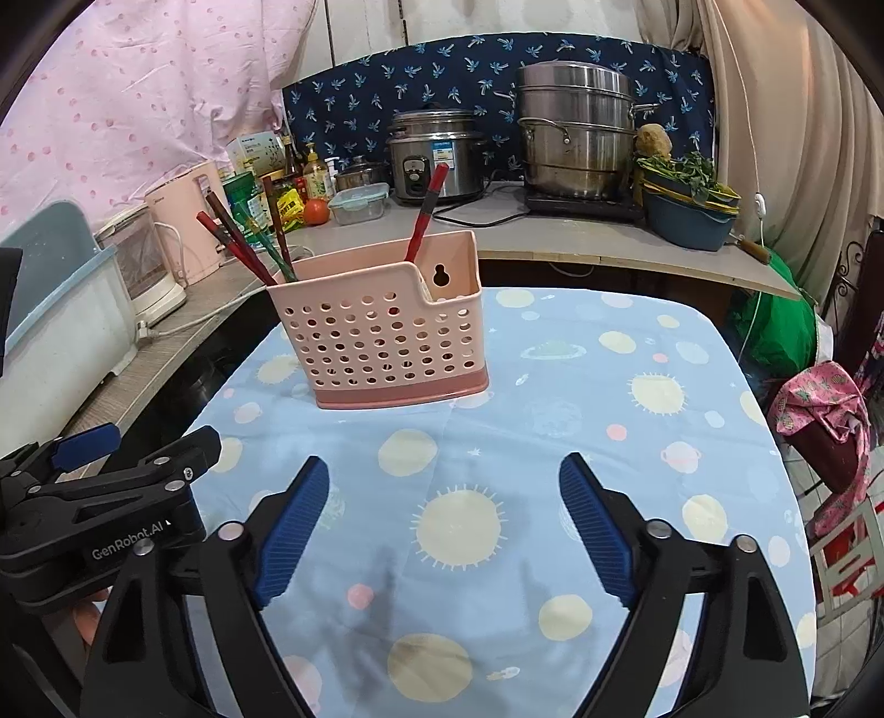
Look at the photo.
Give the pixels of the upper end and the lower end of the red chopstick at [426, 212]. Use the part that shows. [444, 162] and [409, 262]
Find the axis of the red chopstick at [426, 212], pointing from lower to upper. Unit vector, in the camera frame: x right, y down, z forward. [0.33, -0.73, -0.60]
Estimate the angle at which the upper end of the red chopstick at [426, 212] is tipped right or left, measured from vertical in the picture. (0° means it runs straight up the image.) 20° right
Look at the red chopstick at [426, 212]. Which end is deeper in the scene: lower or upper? lower
